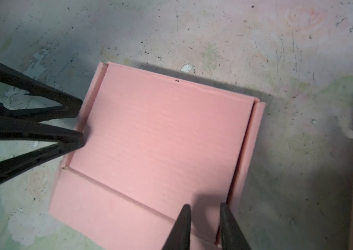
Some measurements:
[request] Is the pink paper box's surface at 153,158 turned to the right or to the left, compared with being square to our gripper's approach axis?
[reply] to the left
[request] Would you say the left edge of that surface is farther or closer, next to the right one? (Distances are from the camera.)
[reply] farther
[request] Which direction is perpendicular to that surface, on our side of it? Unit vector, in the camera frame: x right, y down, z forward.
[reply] x=-0.36, y=-0.21, z=-0.91
